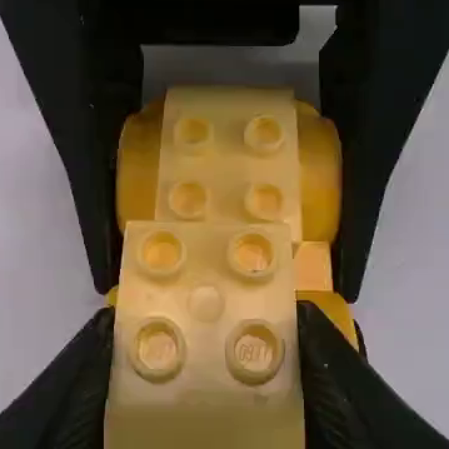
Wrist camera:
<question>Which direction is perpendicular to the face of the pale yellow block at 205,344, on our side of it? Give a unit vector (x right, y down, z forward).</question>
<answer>[0.03, -0.31, -0.95]</answer>
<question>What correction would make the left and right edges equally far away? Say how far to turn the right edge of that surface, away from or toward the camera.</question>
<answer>0 degrees.</answer>
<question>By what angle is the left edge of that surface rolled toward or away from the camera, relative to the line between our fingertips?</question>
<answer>0 degrees.</answer>
